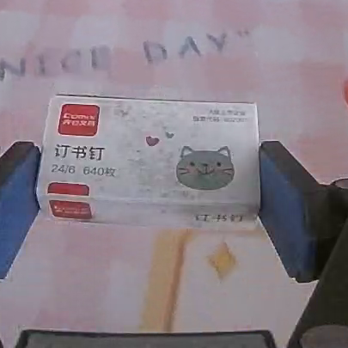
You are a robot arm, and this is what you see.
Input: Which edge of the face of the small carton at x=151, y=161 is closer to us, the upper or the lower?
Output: the lower edge
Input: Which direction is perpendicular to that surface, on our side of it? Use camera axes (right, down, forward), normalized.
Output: (-0.04, -0.50, -0.86)
